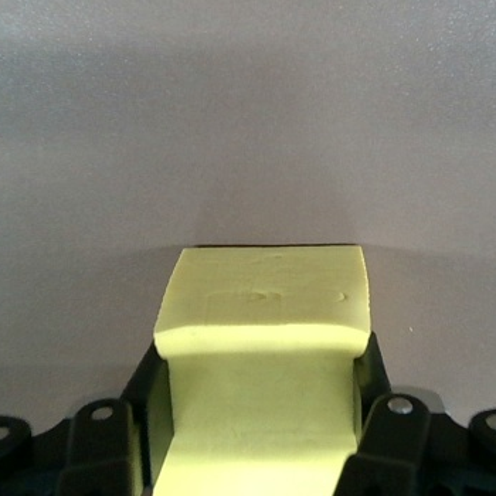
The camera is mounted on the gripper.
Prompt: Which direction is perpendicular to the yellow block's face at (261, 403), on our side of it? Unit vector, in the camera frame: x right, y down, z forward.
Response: x=-0.12, y=0.26, z=-0.96

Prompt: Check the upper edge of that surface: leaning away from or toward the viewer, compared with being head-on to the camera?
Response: Toward

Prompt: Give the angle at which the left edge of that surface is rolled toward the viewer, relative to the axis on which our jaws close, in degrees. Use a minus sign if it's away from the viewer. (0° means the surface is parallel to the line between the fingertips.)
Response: -2

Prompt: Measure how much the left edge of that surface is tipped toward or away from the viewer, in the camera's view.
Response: 6 degrees away

